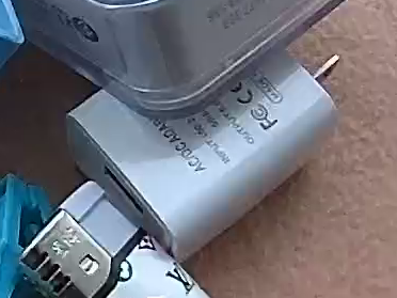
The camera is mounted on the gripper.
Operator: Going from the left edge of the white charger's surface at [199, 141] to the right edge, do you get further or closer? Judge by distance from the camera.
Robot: further
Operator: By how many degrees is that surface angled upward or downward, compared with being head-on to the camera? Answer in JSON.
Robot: {"direction": "up", "degrees": 27}
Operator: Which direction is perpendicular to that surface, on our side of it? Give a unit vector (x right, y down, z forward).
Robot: [0.15, -0.44, -0.89]
